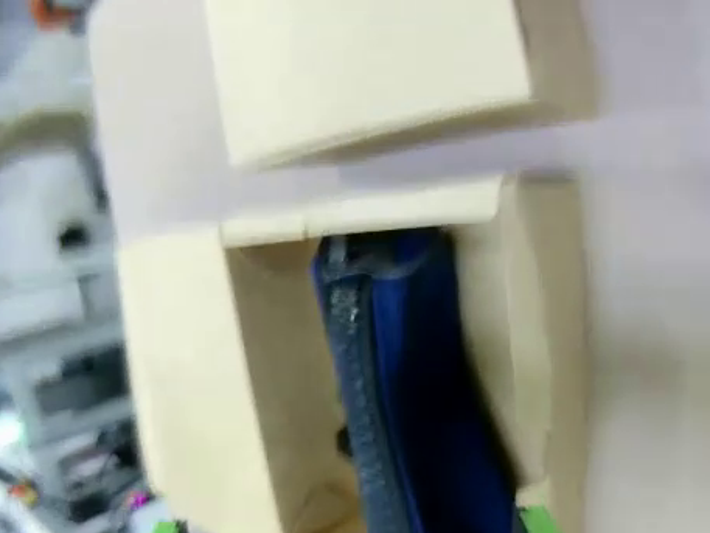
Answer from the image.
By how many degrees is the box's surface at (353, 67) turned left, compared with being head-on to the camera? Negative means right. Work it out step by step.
Normal (right, down, forward): [-0.60, 0.19, -0.77]
Result: 37

